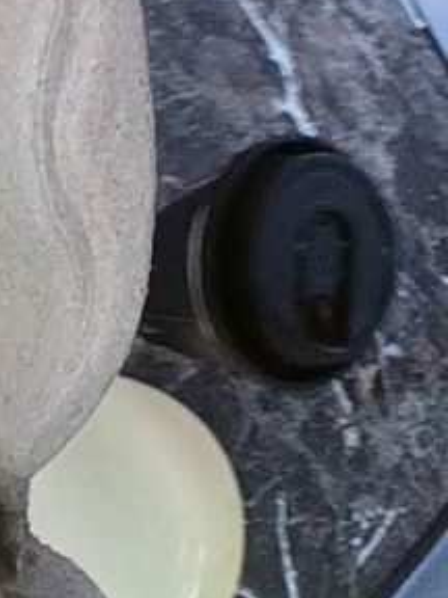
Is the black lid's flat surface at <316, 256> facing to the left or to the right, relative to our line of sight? Right.
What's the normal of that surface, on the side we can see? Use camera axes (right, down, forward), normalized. [0.54, -0.02, -0.84]
